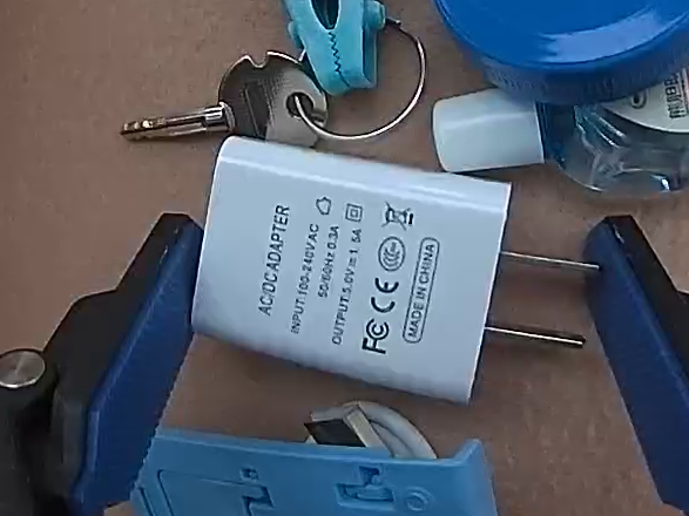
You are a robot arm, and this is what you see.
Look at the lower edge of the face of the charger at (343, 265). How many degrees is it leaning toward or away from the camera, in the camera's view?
Away from the camera by 8 degrees.
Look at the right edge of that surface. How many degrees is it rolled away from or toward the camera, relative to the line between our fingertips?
Toward the camera by 10 degrees.
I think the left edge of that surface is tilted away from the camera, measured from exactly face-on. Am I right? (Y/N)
Y
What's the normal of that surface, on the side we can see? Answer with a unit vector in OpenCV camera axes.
(-0.23, 0.12, -0.97)
